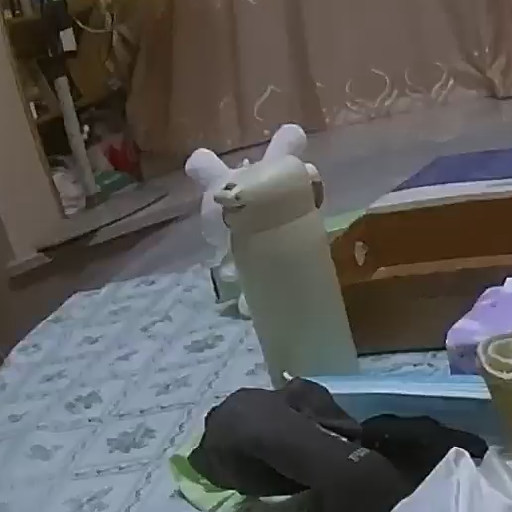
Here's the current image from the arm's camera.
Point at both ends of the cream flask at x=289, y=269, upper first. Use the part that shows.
x=262, y=156 and x=318, y=383
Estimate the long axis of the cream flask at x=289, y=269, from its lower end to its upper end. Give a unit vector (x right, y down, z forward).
(-0.27, -0.94, -0.22)
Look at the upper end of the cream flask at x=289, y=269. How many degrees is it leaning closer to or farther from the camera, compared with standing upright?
farther from the camera by 2°
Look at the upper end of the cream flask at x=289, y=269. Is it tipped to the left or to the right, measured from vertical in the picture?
to the left
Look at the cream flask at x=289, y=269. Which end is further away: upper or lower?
the lower end
